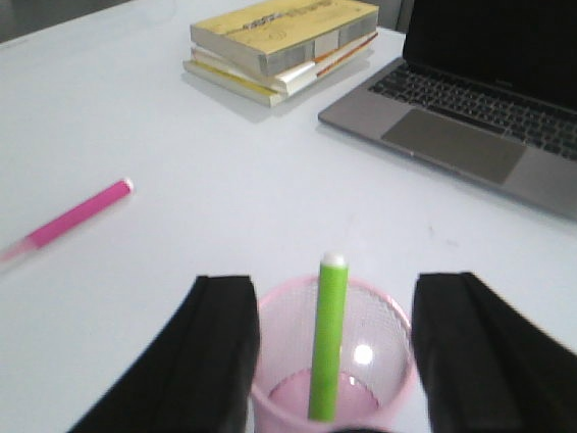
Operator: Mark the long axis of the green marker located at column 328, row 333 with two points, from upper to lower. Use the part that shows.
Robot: column 336, row 253 and column 320, row 421
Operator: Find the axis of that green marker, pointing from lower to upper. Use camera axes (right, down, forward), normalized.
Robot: [0.06, -0.95, -0.31]
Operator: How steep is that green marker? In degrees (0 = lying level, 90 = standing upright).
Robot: 64°
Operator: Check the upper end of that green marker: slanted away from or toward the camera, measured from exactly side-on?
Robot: toward
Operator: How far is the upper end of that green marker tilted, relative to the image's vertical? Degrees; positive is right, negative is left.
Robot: 5
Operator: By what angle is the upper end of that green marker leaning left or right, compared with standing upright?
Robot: 2° right
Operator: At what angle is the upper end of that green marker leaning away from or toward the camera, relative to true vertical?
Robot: 26° away
